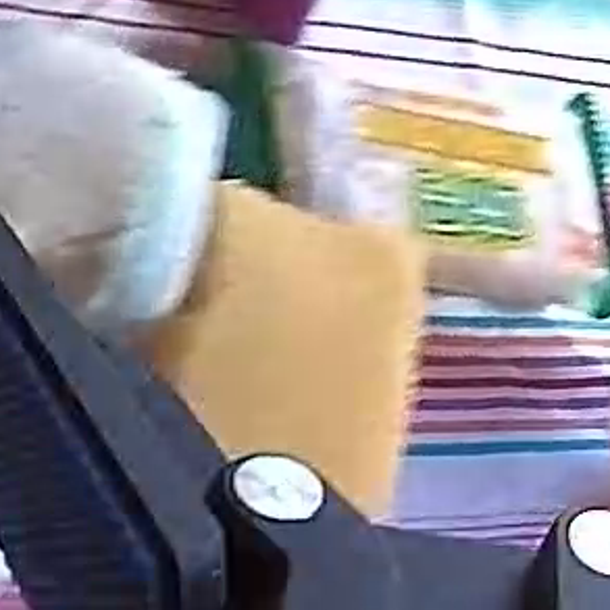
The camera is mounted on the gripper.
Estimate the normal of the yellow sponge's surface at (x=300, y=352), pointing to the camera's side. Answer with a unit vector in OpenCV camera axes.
x=0.57, y=-0.37, z=-0.74
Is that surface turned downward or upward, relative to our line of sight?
up
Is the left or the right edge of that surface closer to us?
left
